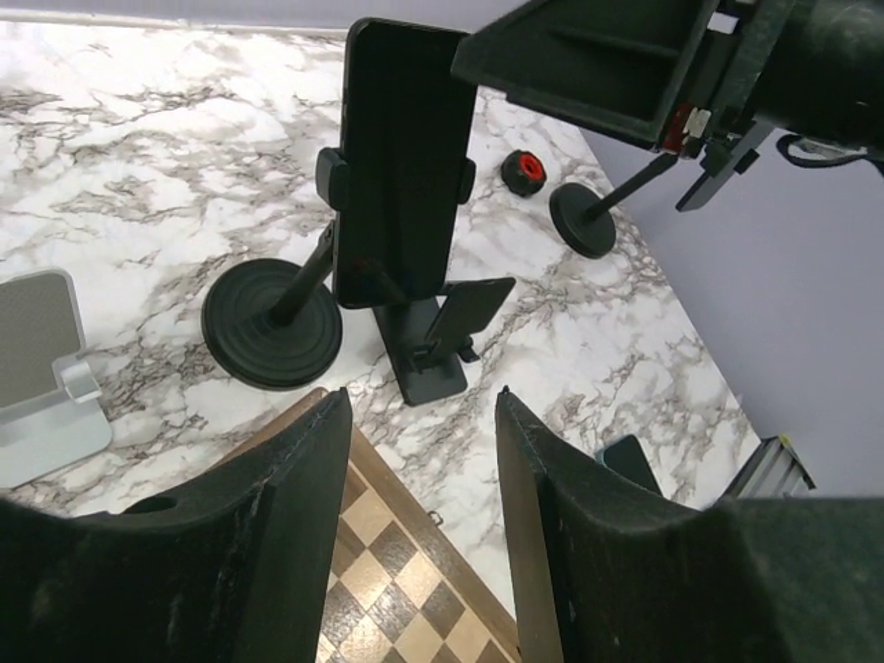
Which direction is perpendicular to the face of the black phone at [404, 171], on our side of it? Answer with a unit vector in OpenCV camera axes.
x=0.47, y=0.54, z=-0.70
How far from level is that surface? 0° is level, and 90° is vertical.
54 degrees.
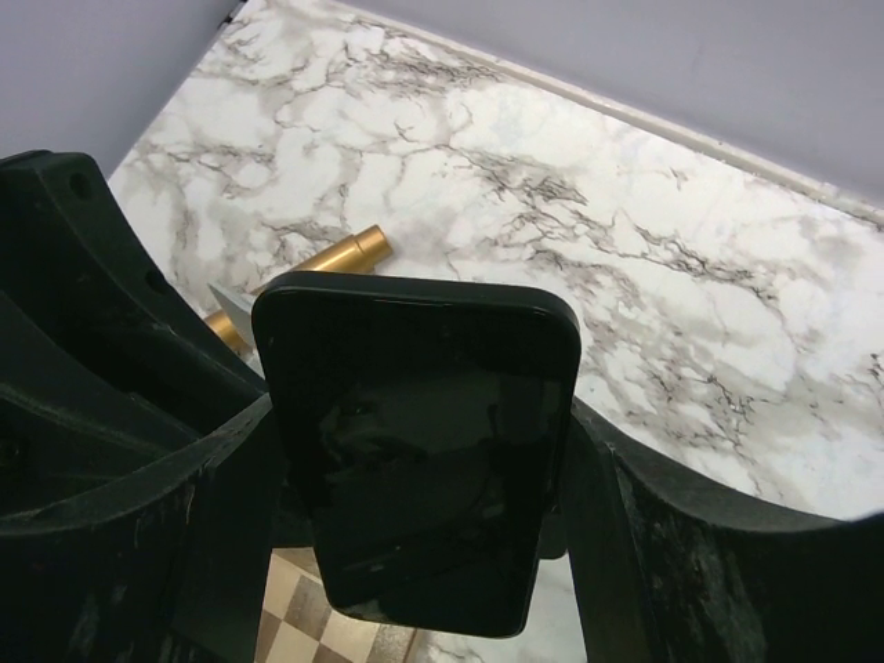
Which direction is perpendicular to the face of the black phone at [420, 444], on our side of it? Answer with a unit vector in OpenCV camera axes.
x=-0.10, y=0.55, z=-0.83
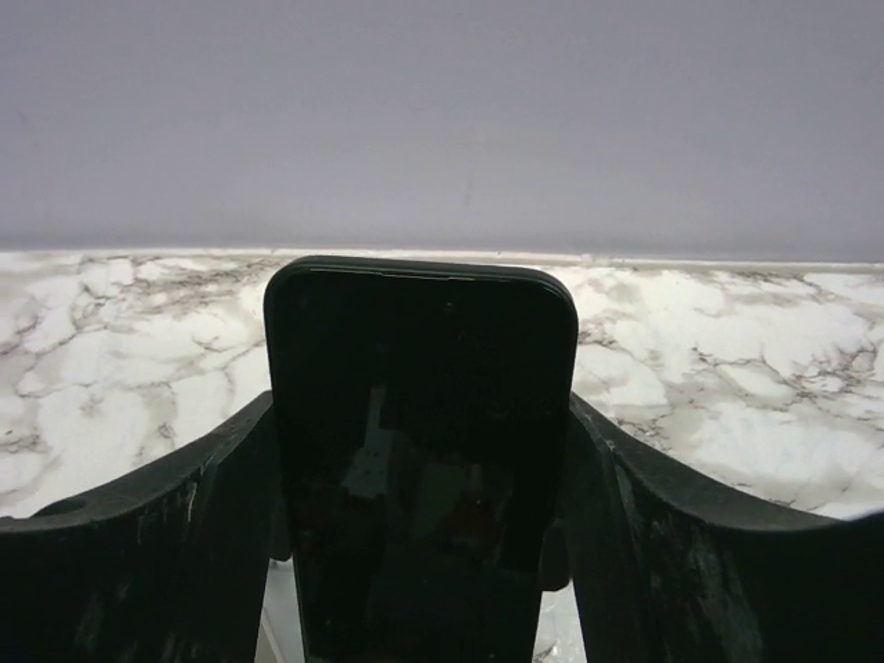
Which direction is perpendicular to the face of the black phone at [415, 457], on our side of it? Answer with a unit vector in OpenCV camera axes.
x=-0.09, y=0.33, z=-0.94
